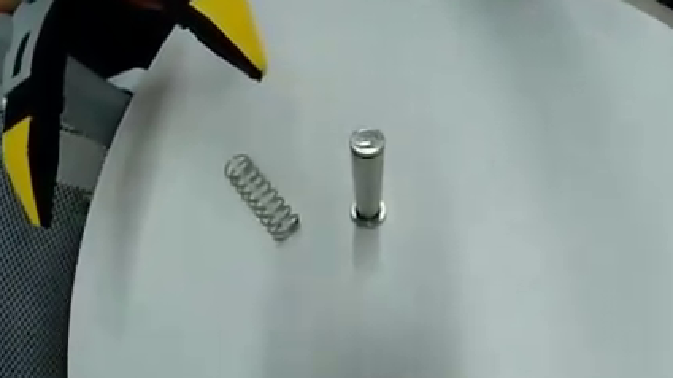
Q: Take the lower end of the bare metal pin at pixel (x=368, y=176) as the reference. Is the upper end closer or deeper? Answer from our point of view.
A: Closer
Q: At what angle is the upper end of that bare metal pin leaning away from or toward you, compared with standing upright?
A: Toward me by 1 degree
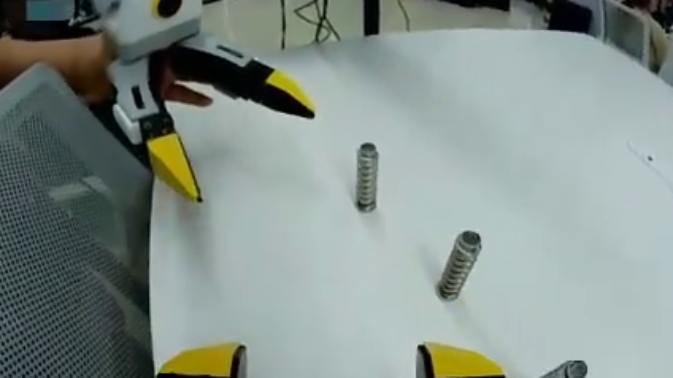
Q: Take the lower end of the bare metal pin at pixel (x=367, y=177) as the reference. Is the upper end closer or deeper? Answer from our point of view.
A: Closer
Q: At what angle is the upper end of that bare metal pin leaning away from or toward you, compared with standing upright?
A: Away from me by 2 degrees
